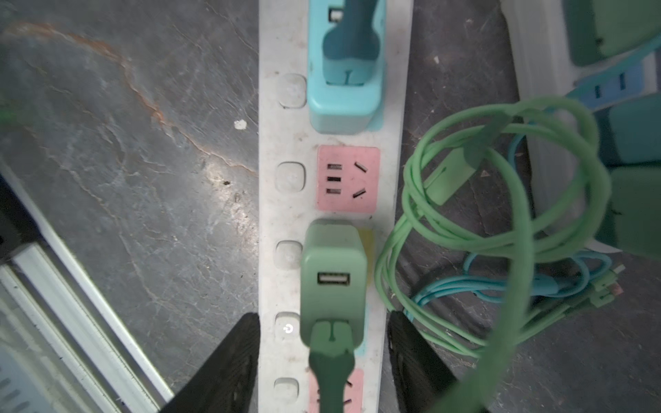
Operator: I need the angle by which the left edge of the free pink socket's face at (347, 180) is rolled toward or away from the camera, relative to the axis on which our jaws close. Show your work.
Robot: Normal (right, down, forward): (0.01, 0.19, -0.98)
Line between the fingertips: (1.00, 0.00, 0.04)
Result: Away from the camera by 1 degree
